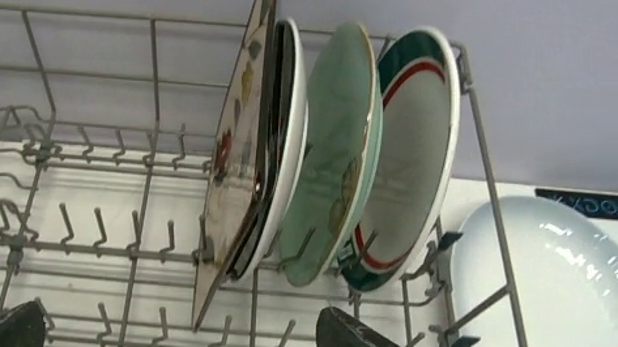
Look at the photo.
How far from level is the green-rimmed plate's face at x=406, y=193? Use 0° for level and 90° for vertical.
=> 79 deg
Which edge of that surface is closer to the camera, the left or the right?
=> right
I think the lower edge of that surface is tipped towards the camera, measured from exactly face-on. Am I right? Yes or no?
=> yes
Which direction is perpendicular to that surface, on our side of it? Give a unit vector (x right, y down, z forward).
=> x=-0.92, y=-0.28, z=-0.26
